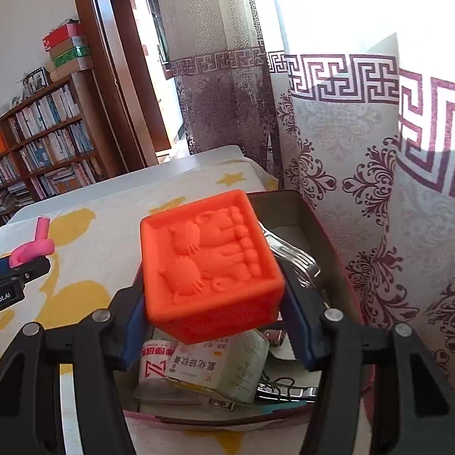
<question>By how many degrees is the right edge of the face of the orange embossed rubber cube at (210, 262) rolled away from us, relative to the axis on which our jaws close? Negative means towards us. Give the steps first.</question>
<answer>Normal (right, down, forward): (-0.14, -0.60, -0.79)
Line between the fingertips: (1.00, 0.00, 0.05)
Result: -10</answer>
